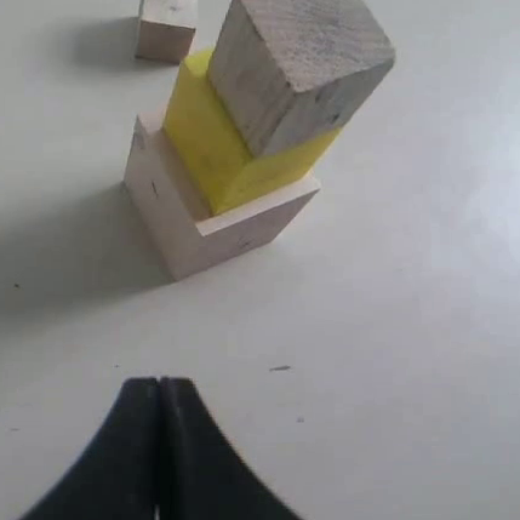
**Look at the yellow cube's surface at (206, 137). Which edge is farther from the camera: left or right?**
Left

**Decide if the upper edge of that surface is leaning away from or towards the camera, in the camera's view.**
Towards

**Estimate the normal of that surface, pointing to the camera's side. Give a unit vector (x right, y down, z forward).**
[-0.79, 0.42, -0.45]

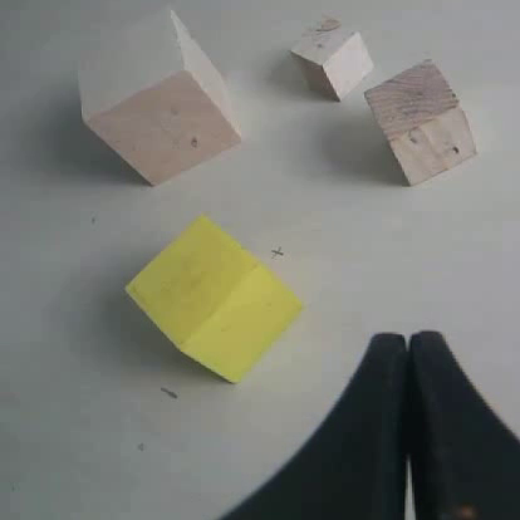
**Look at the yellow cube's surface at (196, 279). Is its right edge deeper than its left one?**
No

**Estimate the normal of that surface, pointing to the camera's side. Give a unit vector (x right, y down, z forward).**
[-0.47, -0.44, -0.77]

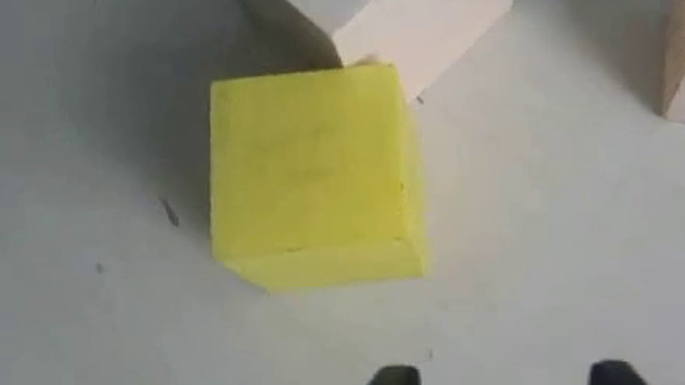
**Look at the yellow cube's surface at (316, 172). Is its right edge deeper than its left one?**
No

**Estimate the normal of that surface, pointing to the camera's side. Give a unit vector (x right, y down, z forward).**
[-0.20, -0.30, -0.93]

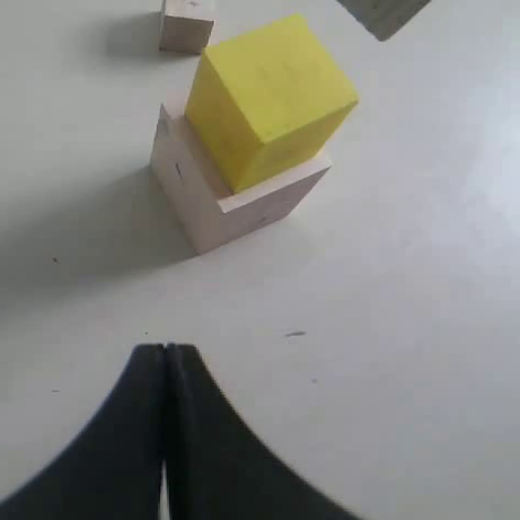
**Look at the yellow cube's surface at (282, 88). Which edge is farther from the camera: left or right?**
Right

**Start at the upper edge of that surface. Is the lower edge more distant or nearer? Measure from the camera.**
Nearer

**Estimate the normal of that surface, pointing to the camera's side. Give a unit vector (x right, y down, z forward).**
[0.28, -0.27, -0.92]

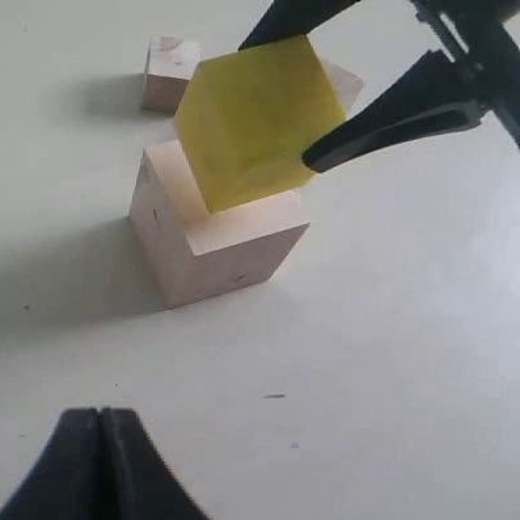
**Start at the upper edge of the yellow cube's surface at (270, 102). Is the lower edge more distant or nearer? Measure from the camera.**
Nearer

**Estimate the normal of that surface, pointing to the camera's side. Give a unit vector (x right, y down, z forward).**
[0.23, -0.14, -0.96]

